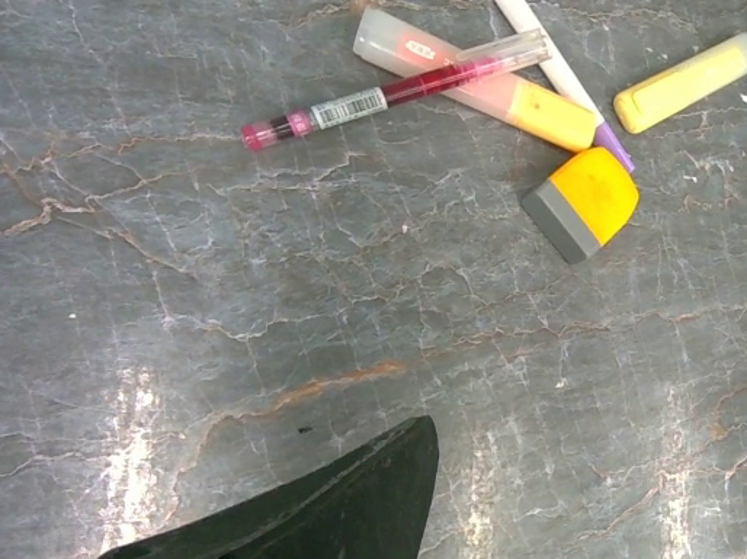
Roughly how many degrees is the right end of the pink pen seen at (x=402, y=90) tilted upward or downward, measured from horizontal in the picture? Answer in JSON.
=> {"direction": "up", "degrees": 18}
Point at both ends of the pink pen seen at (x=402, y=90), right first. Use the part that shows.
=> (x=547, y=42) and (x=244, y=143)
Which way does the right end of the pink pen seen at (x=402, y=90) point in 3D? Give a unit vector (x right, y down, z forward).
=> [0.90, -0.43, 0.05]
